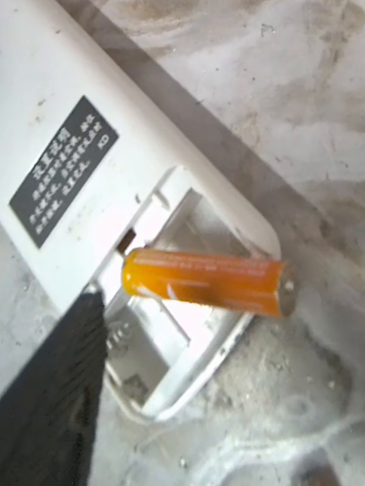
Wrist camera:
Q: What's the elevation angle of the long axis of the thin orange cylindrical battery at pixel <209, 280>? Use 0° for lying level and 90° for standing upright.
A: 5 deg
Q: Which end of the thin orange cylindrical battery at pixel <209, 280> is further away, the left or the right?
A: the left end
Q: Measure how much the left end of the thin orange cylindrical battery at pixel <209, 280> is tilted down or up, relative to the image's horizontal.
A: 9 deg up
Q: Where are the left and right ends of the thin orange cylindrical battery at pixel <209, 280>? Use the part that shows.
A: <123, 267> and <295, 293>
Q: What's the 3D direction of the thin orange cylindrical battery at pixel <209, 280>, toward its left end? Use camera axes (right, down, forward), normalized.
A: (-0.85, -0.10, 0.52)
